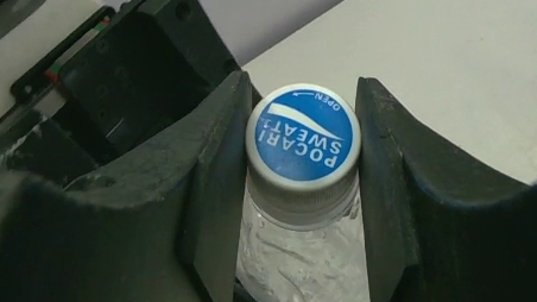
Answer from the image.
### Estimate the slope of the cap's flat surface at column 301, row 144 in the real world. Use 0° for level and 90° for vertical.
18°

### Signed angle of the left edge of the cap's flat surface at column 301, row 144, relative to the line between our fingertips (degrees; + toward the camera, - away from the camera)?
-1

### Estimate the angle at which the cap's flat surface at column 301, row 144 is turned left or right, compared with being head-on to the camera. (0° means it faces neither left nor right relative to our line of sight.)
left by 2°

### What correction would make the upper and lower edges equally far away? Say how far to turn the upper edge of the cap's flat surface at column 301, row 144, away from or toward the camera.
turn it toward the camera by 17°

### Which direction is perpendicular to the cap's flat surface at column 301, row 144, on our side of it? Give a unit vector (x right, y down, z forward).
(-0.09, -0.28, -0.96)

